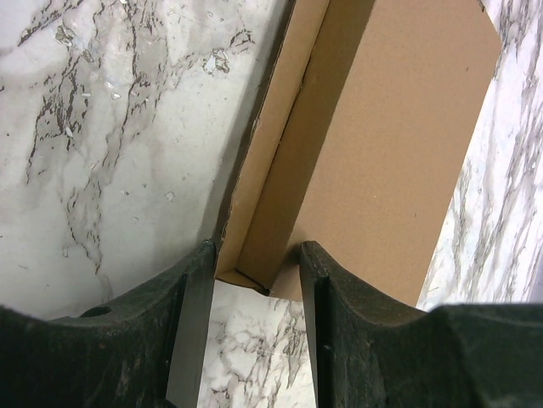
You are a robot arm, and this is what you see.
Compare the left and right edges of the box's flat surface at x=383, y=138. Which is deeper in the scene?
The right edge.

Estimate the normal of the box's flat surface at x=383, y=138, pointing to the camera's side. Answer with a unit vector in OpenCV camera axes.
(0.58, 0.19, -0.79)

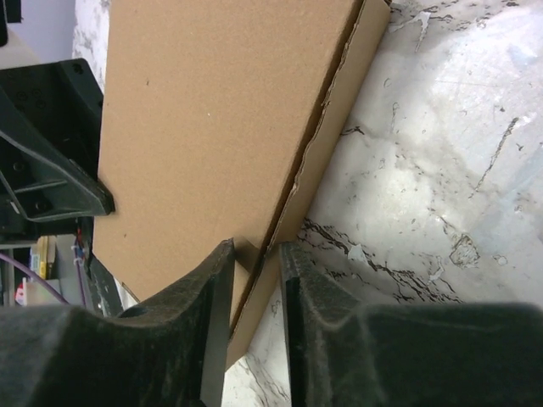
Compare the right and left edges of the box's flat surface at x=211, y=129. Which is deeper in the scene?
The left edge.

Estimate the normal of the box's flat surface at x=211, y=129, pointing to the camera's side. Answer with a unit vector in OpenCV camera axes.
(-0.60, 0.17, -0.78)

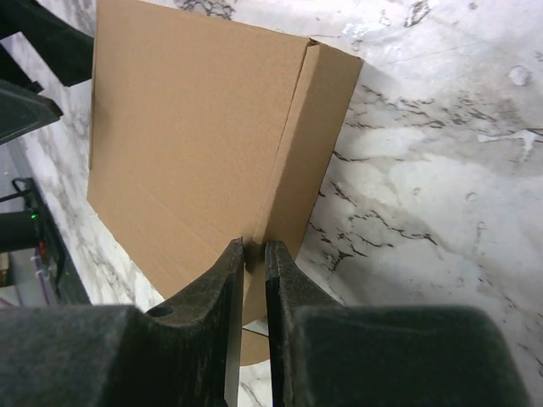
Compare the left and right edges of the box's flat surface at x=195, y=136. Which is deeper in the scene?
The left edge.

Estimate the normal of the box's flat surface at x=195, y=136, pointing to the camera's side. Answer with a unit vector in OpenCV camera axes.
(-0.69, 0.13, -0.71)

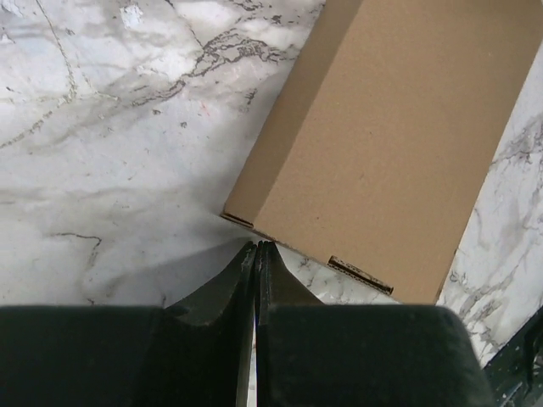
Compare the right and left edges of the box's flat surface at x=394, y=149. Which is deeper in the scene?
The right edge.

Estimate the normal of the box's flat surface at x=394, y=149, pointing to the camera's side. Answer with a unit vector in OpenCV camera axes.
(0.42, 0.08, -0.90)

